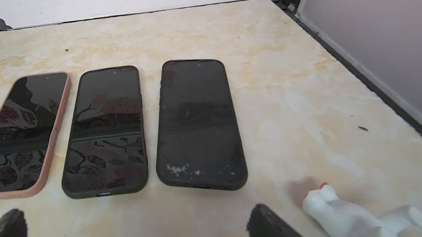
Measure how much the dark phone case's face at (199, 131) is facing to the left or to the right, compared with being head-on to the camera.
Right by 6 degrees
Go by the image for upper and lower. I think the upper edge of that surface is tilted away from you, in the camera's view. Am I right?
Yes
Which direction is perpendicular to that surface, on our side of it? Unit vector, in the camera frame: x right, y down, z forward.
[0.12, -0.64, -0.76]
